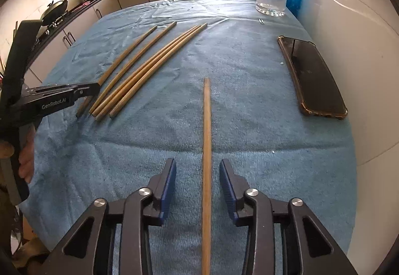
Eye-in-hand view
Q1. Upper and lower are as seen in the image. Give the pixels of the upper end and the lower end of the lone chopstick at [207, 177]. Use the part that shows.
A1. [205, 77] and [205, 274]

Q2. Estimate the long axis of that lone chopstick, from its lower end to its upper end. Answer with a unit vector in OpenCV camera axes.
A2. [0.01, -0.91, 0.41]

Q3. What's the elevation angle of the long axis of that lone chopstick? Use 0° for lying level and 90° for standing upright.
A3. 1°

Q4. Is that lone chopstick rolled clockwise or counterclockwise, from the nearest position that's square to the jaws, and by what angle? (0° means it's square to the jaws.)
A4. 1° clockwise

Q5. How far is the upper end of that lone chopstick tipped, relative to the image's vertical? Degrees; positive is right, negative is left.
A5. 0

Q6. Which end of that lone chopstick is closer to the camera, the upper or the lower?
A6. Lower

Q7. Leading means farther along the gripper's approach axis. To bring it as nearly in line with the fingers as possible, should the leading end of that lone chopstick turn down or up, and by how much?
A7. Turn it 46° down

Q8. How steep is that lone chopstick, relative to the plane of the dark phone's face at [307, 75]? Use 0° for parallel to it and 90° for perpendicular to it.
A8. 1°

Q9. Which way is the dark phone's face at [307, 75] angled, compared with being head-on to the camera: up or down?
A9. Up

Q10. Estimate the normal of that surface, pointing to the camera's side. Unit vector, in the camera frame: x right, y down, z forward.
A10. [-0.16, -0.38, -0.91]

